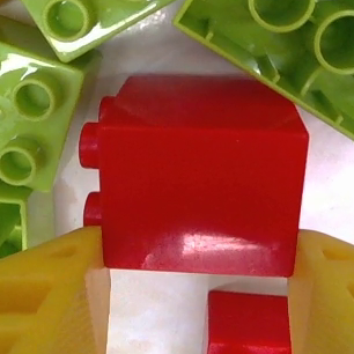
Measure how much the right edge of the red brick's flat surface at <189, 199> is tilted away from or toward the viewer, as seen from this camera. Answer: 4° toward
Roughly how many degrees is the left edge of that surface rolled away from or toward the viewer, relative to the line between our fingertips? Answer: 2° away
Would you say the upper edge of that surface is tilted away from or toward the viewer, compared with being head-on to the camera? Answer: toward
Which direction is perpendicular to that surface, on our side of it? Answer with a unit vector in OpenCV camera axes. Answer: [-0.08, 0.44, -0.89]
